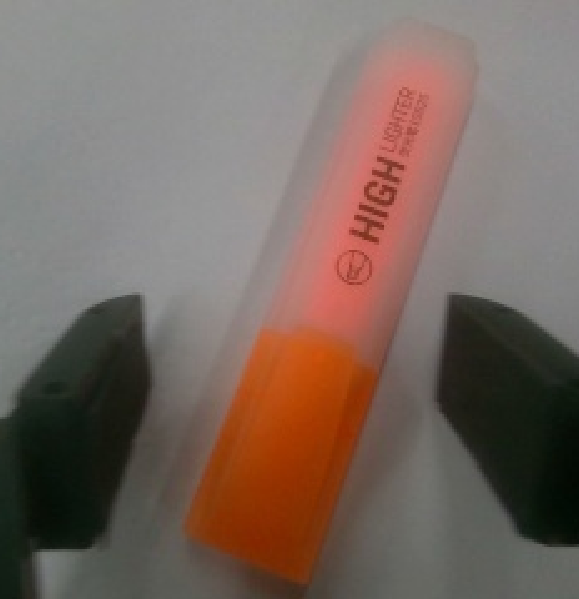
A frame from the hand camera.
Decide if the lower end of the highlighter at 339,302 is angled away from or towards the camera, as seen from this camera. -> Towards
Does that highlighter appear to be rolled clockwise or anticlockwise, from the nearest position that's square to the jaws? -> Clockwise
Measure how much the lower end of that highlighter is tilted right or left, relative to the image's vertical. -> Left by 21 degrees
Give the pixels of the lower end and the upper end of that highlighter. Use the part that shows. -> 242,559 and 441,29
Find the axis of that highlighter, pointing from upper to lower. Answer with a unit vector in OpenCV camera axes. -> x=-0.36, y=0.91, z=-0.23
